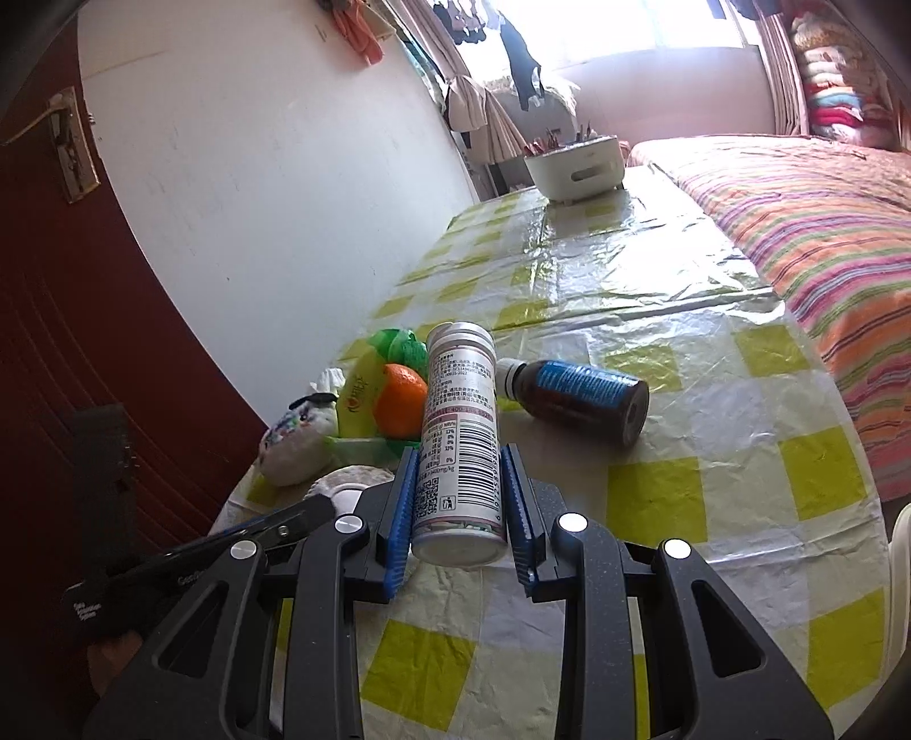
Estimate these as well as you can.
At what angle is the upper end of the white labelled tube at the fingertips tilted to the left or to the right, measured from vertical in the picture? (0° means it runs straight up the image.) right by 2 degrees
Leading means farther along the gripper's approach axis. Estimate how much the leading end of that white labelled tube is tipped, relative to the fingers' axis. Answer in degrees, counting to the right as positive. 2
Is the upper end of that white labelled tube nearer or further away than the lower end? further away
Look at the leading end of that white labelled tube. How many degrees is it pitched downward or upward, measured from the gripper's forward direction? up by 26 degrees
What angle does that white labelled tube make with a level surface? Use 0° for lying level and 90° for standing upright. 4 degrees
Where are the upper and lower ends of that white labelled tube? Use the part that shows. (x=463, y=321) and (x=455, y=567)
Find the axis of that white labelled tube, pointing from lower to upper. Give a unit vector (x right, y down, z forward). (0.03, -0.65, 0.76)
